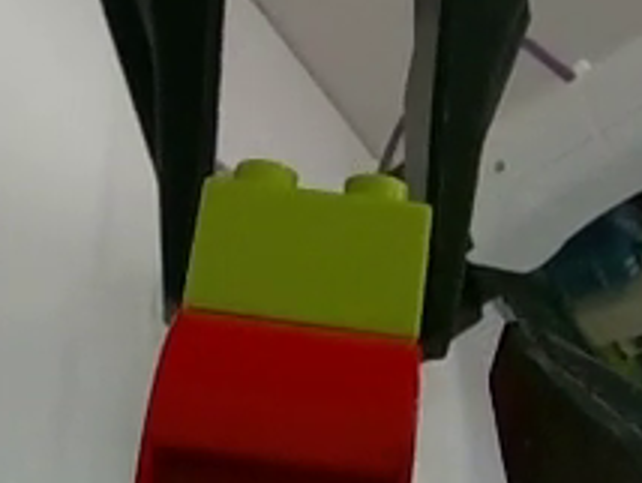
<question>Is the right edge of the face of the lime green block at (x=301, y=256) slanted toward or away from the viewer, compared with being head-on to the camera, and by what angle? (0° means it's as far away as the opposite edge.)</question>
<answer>4° away from the viewer</answer>
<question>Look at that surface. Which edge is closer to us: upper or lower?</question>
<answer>the lower edge</answer>
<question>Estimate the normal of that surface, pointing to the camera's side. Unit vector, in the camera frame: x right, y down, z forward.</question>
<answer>x=0.08, y=-0.30, z=-0.95</answer>
